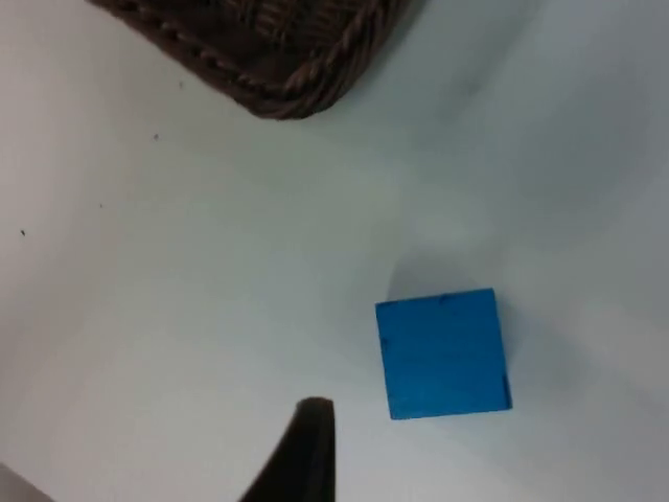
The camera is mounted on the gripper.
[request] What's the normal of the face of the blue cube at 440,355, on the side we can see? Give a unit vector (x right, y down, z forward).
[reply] [-0.16, -0.12, -0.98]
